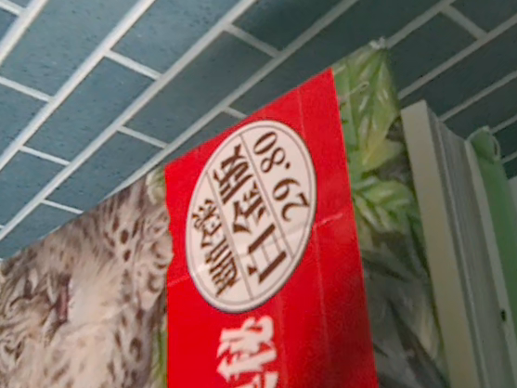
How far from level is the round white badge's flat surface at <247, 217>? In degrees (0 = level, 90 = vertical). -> 8 degrees
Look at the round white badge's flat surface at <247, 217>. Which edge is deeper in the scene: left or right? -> The left edge
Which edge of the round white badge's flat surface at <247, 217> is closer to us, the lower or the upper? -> The lower edge
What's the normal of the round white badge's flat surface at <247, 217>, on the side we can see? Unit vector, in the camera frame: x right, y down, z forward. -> (-0.68, -0.31, -0.66)
